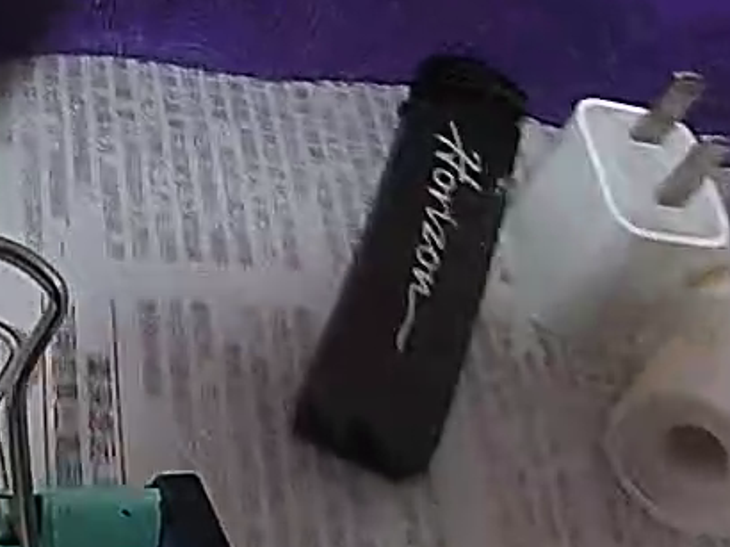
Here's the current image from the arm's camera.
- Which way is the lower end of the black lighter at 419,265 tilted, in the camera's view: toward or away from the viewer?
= toward the viewer
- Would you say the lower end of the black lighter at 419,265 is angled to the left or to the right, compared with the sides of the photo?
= to the left
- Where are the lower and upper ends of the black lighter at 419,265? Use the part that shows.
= 353,467 and 475,61
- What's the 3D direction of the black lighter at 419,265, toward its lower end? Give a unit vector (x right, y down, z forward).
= [-0.27, 0.76, -0.59]
